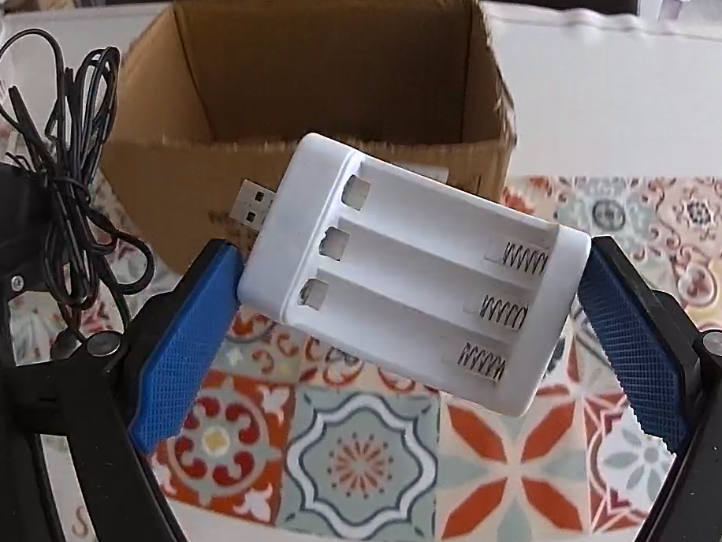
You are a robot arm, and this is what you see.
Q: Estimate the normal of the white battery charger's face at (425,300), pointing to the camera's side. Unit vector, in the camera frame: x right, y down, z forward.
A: [-0.18, -0.01, -0.98]
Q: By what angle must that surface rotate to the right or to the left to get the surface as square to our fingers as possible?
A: turn it 6° right
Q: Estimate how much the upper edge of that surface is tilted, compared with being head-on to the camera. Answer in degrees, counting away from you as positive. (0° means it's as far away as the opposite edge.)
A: -3
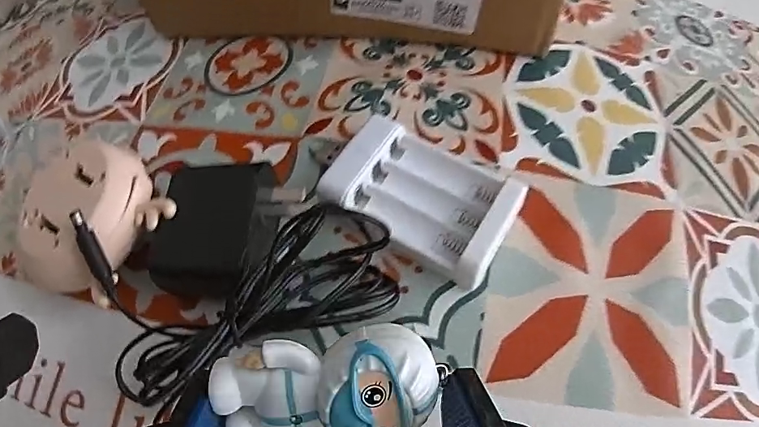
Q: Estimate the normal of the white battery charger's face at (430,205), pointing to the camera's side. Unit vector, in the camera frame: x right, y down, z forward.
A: [-0.09, -0.48, -0.87]
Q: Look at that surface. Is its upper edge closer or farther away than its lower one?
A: farther away
